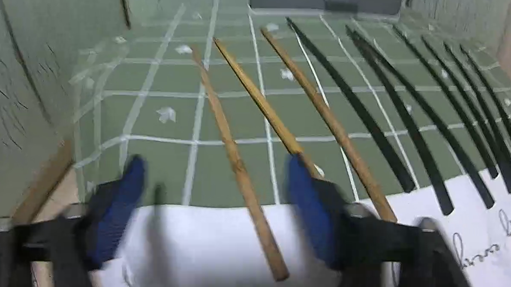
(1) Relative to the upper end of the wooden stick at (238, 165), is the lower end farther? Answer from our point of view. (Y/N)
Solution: N
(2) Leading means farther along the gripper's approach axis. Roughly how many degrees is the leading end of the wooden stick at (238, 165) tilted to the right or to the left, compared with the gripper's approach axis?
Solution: 13 deg to the left
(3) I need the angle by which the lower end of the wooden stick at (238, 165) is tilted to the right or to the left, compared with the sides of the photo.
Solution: 21 deg to the right
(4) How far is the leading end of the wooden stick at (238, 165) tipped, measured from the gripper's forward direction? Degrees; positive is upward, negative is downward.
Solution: 20
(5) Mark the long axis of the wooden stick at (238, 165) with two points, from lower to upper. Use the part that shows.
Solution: (282, 280) and (194, 48)
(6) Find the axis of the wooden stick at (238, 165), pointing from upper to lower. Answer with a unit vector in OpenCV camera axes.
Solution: [0.33, 0.70, -0.63]
